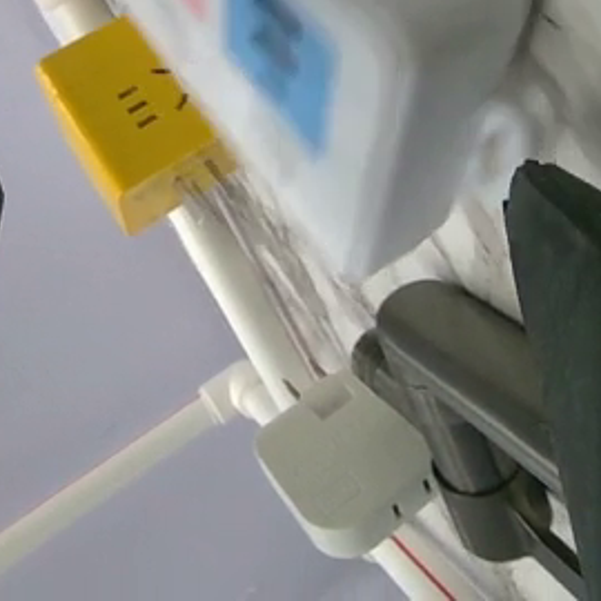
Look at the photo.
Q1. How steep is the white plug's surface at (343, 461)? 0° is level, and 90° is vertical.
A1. 88 degrees

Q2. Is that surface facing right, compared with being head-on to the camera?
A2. no

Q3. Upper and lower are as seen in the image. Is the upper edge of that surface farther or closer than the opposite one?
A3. farther

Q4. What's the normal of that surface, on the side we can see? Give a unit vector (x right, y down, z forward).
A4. x=-0.26, y=-0.68, z=-0.68

